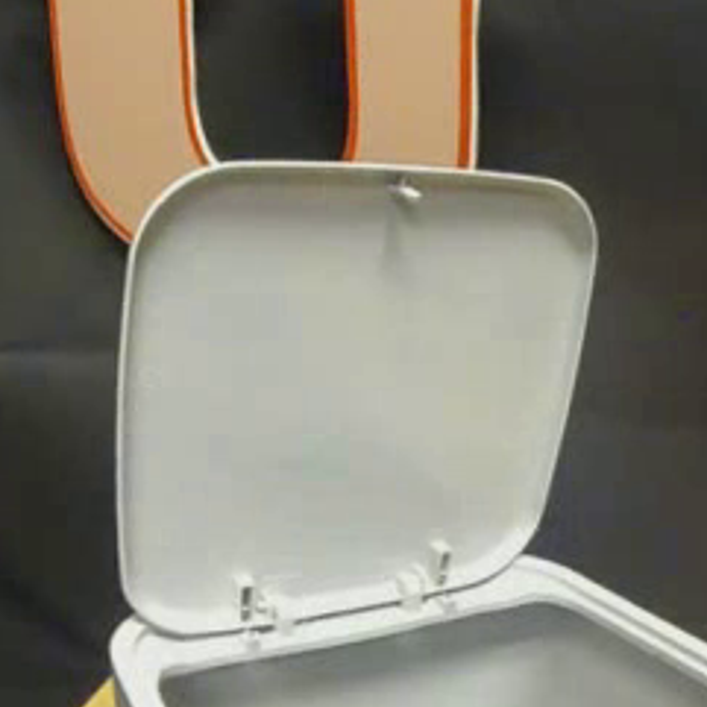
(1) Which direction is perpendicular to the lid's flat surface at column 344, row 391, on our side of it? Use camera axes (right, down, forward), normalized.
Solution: (0.46, 0.32, -0.83)
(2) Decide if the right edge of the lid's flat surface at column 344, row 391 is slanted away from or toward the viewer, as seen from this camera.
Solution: Away
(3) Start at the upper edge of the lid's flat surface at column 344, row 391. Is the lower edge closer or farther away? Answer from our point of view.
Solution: Farther away
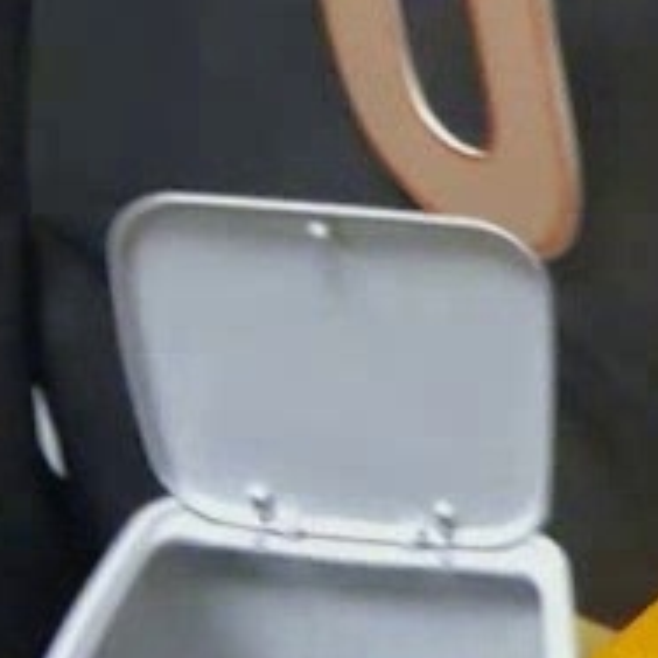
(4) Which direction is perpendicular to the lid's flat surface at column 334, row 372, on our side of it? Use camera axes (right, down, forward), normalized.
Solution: (-0.12, 0.46, -0.88)
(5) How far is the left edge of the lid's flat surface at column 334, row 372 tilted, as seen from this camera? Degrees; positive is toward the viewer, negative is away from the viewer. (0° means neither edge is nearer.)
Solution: -7
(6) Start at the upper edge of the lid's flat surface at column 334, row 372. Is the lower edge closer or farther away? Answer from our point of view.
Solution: Farther away
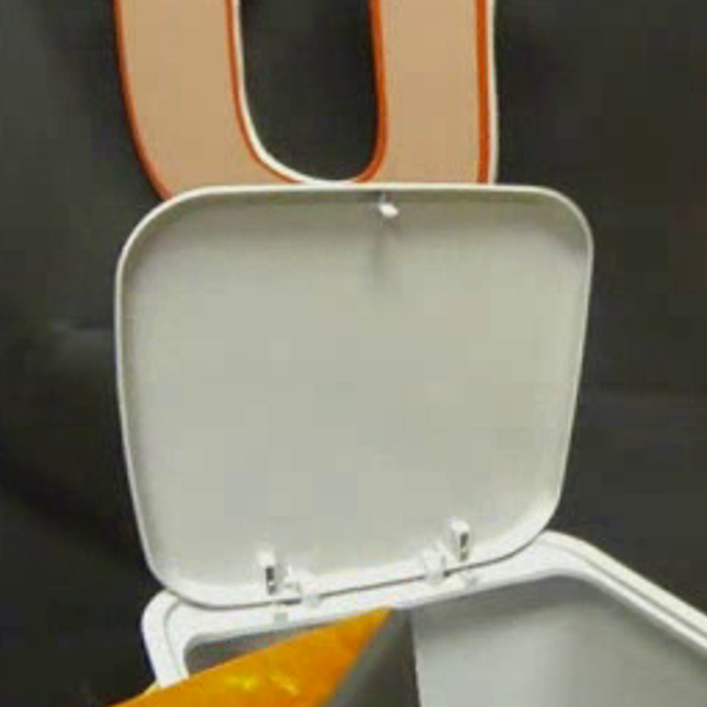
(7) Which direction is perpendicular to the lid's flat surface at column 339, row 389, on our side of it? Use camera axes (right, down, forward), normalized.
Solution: (0.34, 0.37, -0.86)
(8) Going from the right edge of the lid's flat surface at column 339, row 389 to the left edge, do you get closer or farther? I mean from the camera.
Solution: Closer
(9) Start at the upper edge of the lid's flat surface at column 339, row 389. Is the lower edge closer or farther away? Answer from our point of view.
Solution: Farther away
